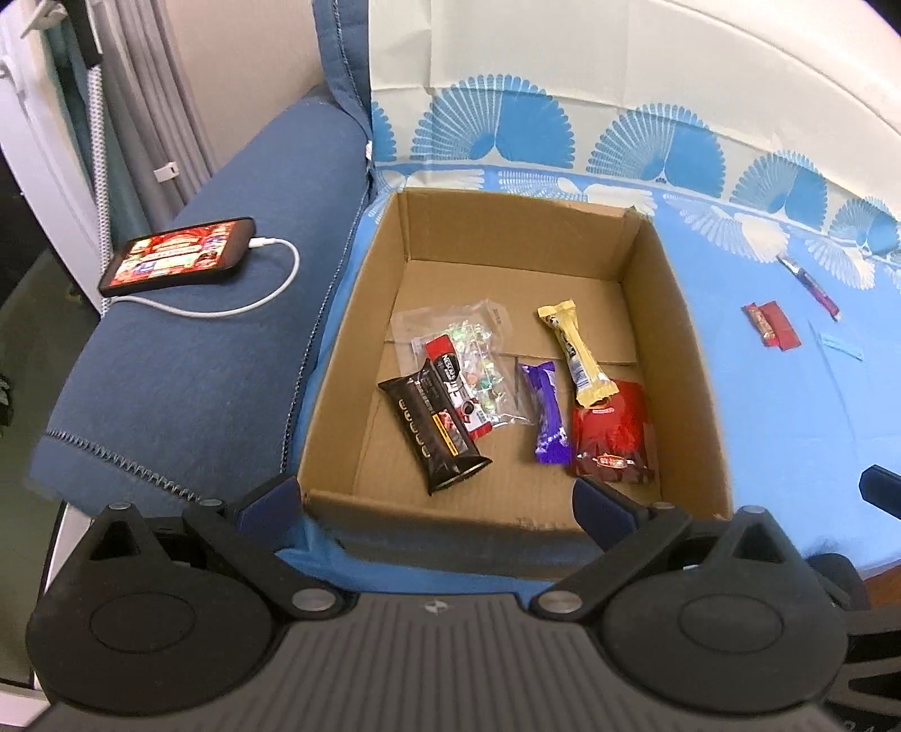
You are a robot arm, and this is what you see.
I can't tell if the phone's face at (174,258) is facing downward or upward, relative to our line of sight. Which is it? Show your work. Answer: Normal (right, down, forward): (0.06, -0.59, -0.81)
Result: Up.
